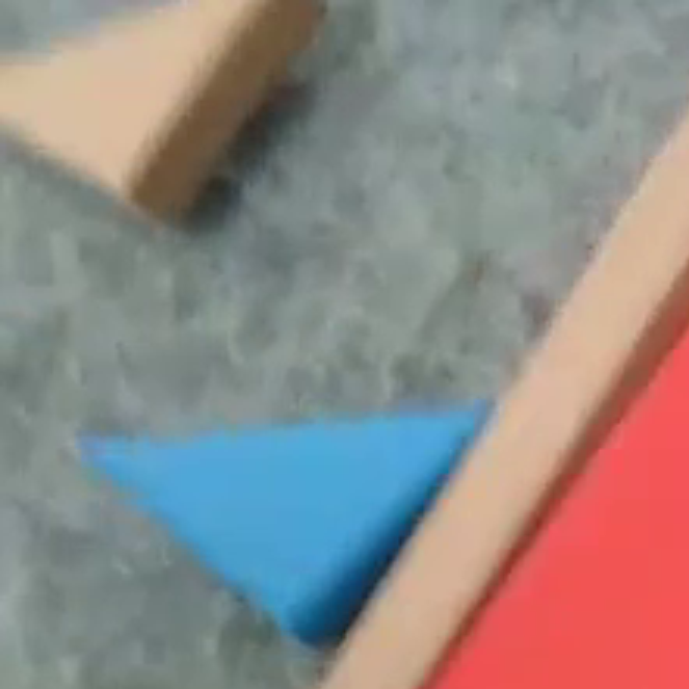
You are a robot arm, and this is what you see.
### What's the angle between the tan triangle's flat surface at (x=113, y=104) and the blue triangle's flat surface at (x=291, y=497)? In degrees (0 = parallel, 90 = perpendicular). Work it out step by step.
Normal (right, down, forward): (-0.55, -0.46, -0.70)
Other normal: (-0.44, -0.44, -0.78)
Result: 8 deg

